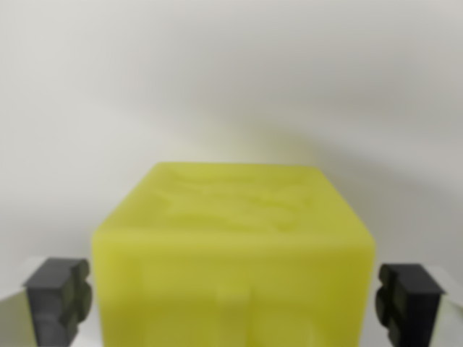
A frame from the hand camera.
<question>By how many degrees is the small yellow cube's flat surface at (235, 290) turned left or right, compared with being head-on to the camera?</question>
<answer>0°</answer>
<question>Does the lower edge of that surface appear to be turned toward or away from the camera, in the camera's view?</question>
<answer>Away</answer>
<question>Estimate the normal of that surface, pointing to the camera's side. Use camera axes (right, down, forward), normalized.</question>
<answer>x=-0.01, y=0.30, z=-0.95</answer>
